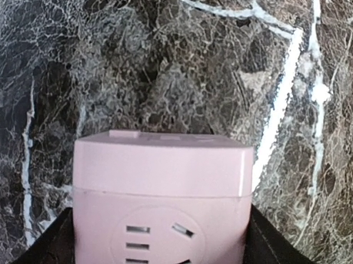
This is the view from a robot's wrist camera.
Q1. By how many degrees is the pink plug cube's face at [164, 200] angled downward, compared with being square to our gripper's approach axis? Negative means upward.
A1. -31

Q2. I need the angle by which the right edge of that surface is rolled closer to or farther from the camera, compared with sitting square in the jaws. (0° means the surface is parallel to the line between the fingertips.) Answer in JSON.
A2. {"direction": "none", "degrees": 0}

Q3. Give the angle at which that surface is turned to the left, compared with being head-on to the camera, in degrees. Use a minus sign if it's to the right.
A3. -1

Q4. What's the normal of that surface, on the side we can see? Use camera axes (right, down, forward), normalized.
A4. x=0.06, y=0.07, z=-1.00

